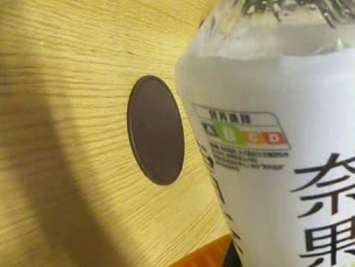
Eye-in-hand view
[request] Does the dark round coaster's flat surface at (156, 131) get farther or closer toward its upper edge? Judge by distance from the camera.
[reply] Farther
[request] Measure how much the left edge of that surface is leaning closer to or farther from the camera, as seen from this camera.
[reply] 58° closer
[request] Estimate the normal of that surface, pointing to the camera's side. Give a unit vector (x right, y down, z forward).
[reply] [0.87, -0.12, -0.48]
